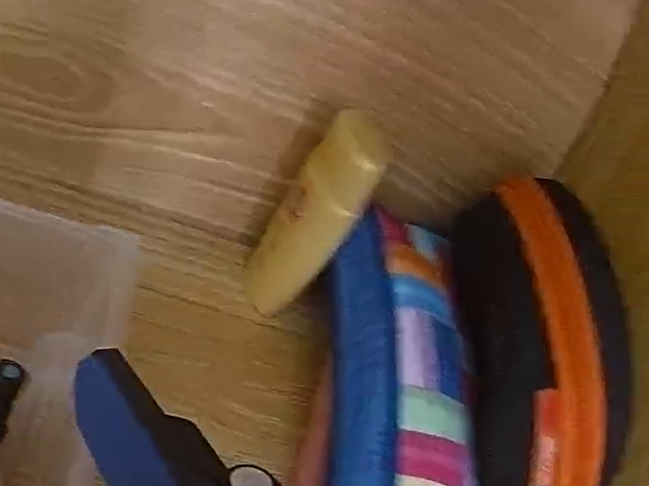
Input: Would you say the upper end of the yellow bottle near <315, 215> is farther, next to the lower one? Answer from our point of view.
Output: nope
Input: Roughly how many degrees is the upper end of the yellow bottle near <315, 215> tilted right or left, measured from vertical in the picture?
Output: 33° right
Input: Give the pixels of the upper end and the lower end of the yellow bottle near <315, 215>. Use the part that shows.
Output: <372, 120> and <252, 305>
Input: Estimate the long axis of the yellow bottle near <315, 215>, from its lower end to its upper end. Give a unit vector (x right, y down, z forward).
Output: [0.52, -0.65, -0.55]
